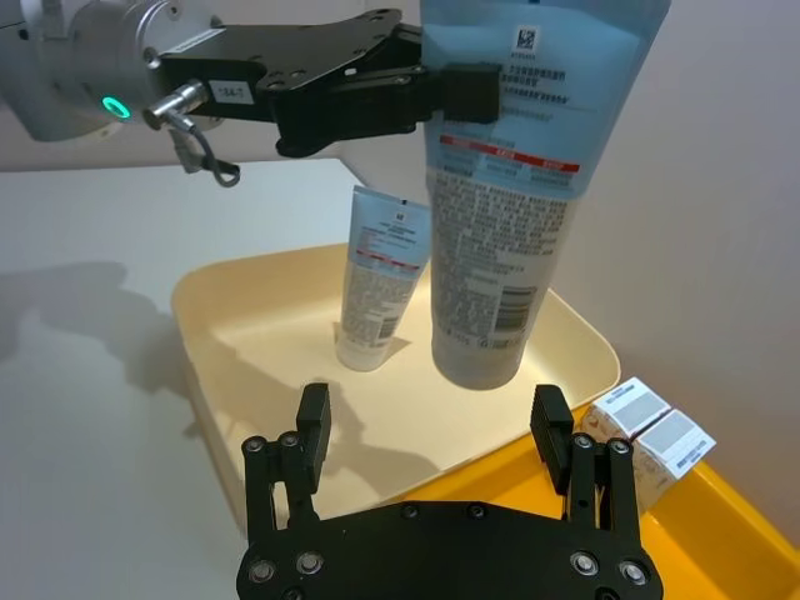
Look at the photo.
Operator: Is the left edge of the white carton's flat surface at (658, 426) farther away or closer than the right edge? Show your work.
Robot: Normal (right, down, forward): x=0.18, y=-0.78, z=-0.60
Result: closer
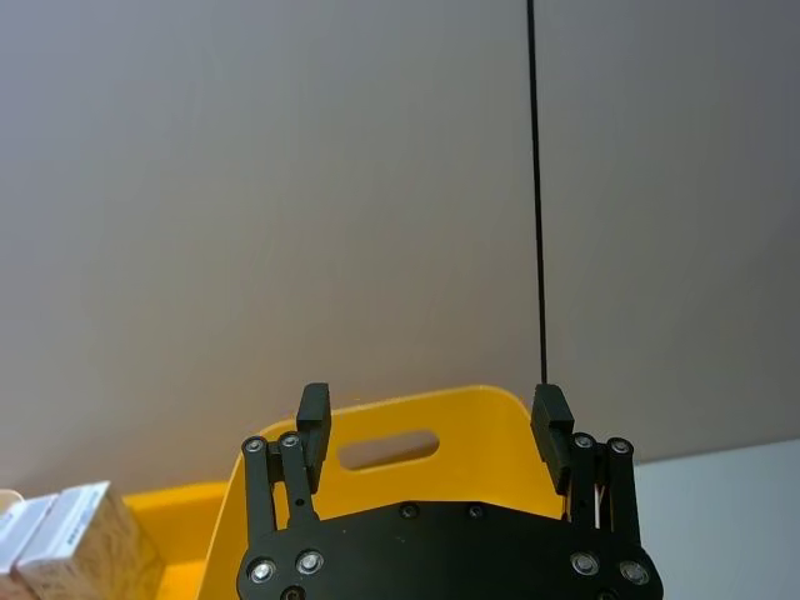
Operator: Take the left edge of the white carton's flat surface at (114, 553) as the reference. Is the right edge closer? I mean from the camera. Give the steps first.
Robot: Normal (right, down, forward): x=0.98, y=-0.20, z=0.02
Result: no
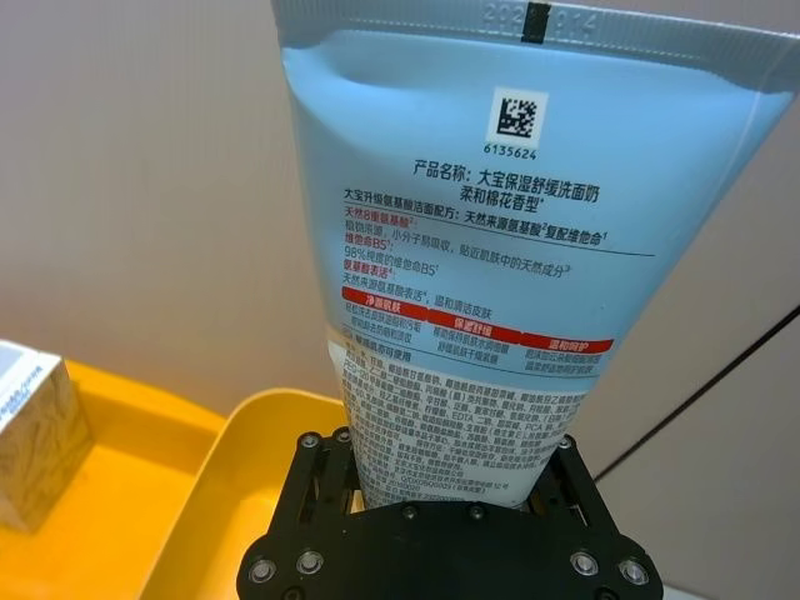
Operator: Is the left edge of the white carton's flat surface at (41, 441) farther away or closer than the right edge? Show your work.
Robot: Normal (right, down, forward): x=0.96, y=0.27, z=0.08
Result: closer
